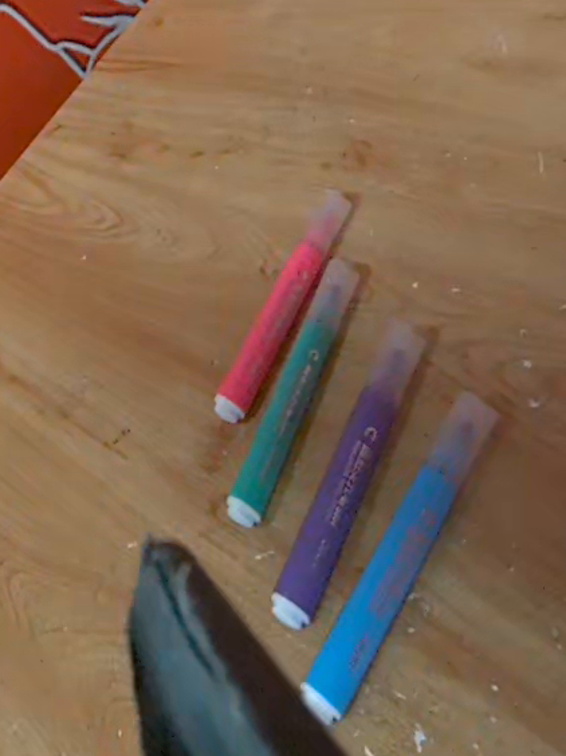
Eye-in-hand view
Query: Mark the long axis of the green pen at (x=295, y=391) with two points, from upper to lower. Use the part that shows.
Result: (x=349, y=262) and (x=240, y=523)
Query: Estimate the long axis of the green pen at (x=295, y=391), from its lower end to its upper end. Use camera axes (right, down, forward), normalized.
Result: (0.40, -0.82, 0.42)
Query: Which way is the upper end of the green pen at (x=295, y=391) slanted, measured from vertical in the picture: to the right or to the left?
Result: right
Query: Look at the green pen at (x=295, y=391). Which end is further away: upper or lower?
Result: upper
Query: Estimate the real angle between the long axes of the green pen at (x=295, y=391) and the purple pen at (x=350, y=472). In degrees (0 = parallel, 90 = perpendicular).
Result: 3 deg
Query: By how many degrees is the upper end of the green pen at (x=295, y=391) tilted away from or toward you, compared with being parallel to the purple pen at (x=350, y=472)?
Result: away by 2 deg
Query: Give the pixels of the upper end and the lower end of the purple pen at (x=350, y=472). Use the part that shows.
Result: (x=413, y=327) and (x=285, y=624)
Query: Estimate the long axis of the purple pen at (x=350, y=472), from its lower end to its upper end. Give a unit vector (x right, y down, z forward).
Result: (0.44, -0.81, 0.38)
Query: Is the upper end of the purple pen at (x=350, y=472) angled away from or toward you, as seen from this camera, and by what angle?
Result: away by 21 deg
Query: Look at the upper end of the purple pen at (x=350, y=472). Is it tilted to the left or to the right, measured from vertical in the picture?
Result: right
